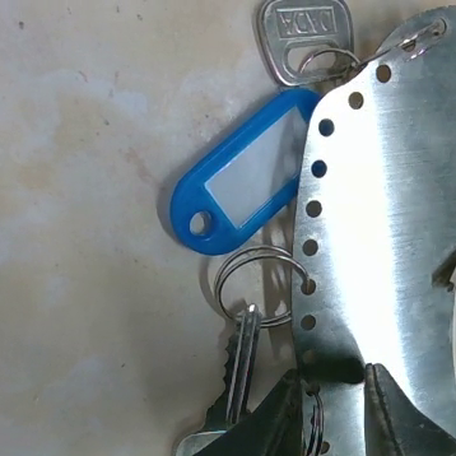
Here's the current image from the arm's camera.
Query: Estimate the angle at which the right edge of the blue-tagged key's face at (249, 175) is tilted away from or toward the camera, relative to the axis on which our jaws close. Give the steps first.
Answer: Normal (right, down, forward): [0.27, 0.09, -0.96]
Line between the fingertips: [0.98, -0.01, -0.19]
Result: 27 degrees away from the camera
